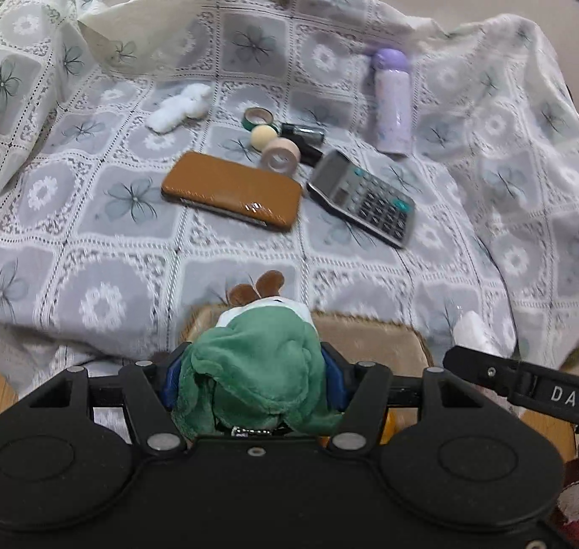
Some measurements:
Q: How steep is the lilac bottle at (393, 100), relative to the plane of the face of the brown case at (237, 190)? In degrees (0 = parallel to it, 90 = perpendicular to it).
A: 55°
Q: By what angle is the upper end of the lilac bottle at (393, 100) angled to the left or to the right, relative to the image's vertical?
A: 2° to the left
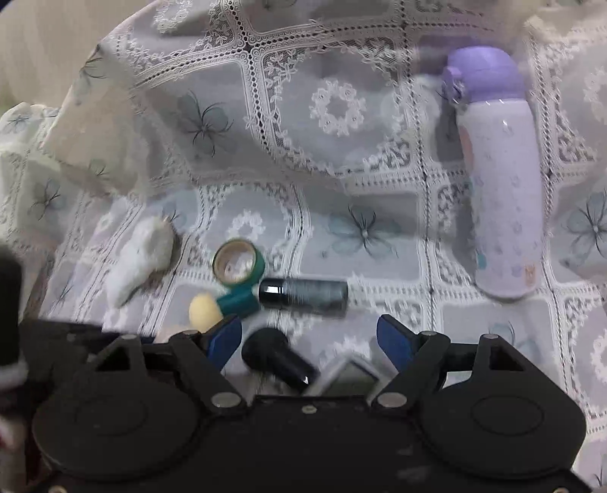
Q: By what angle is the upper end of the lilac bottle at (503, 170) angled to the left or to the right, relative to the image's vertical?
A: 7° to the left
